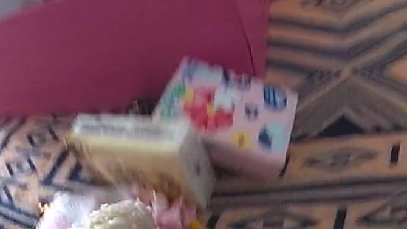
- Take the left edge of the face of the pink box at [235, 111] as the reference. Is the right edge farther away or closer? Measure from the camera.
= farther away
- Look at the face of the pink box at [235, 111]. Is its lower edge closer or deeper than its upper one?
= closer
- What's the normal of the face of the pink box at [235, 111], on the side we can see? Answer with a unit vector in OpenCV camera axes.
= (0.07, -0.60, -0.79)
